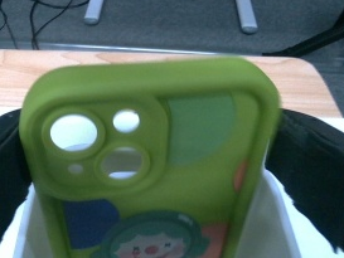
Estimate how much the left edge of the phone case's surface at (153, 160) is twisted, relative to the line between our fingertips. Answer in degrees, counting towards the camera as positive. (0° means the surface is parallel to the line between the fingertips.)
4
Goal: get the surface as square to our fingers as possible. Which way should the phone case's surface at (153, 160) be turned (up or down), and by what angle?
Turn it up by 11 degrees.
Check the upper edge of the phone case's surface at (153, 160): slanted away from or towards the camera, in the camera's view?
Towards.
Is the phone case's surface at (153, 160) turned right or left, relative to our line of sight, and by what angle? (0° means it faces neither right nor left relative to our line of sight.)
Right by 12 degrees.
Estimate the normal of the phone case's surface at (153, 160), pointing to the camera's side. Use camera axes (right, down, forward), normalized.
[0.22, 0.55, -0.81]
